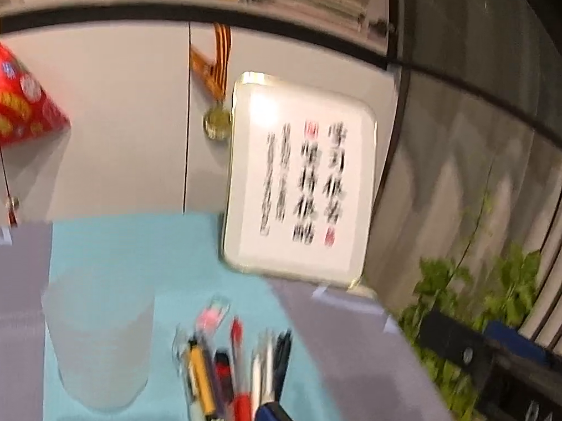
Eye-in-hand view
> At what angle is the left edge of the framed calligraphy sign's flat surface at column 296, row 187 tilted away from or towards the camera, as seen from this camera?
towards by 16°
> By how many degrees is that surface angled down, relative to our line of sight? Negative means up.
-4
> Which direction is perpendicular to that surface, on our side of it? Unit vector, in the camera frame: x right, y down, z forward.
(0.24, 0.01, -0.97)
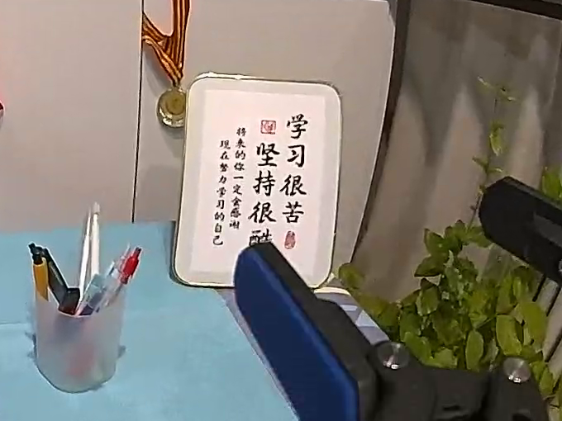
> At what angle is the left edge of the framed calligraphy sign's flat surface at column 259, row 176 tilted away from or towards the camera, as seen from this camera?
towards by 12°
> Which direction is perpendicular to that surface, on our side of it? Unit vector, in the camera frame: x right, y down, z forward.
(0.25, 0.05, -0.97)
